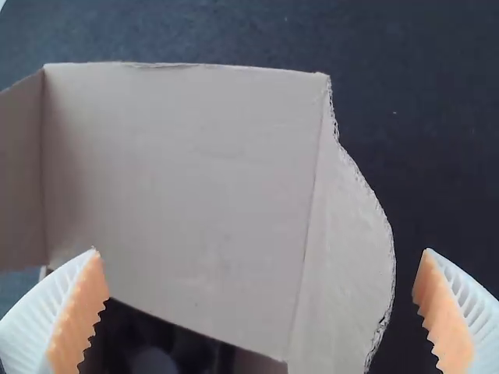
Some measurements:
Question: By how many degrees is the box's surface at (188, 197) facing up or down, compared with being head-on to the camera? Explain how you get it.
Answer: Normal (right, down, forward): (-0.37, 0.16, -0.91)
Result: 12° down

